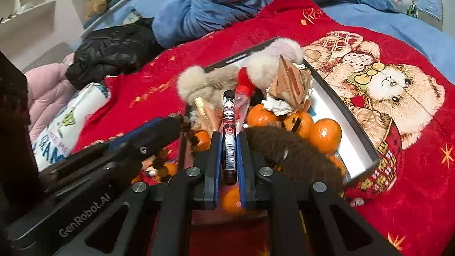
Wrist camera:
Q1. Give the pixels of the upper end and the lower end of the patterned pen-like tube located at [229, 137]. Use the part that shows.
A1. [228, 90] and [231, 185]

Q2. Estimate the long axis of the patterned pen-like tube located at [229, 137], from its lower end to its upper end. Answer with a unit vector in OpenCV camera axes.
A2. [-0.01, -0.79, 0.62]

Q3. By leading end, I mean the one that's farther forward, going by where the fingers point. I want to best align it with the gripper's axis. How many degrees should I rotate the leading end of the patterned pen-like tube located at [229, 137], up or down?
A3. Turn it down by 25°.

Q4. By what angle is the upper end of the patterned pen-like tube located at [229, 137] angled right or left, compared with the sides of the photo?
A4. Left by 2°.

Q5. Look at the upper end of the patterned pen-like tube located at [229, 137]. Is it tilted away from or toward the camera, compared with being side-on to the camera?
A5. Away from the camera.

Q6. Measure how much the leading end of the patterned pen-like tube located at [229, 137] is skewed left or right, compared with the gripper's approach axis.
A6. Left by 1°.

